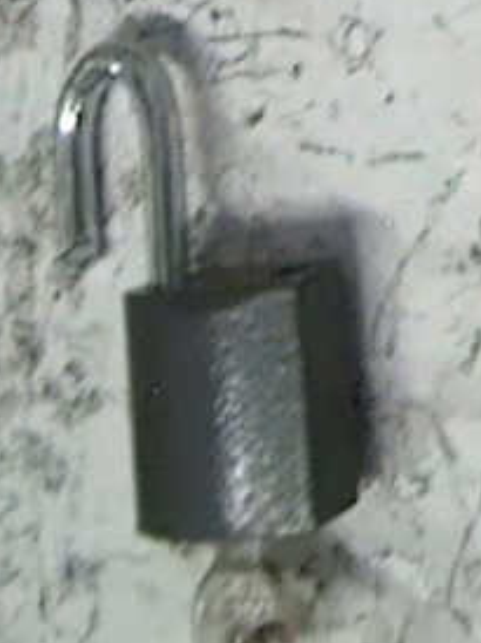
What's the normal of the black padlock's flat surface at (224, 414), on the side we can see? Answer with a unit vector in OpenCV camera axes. (-0.71, 0.25, -0.65)
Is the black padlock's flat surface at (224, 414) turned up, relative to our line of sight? No
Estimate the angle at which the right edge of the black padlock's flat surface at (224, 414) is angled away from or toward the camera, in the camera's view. Toward by 48°
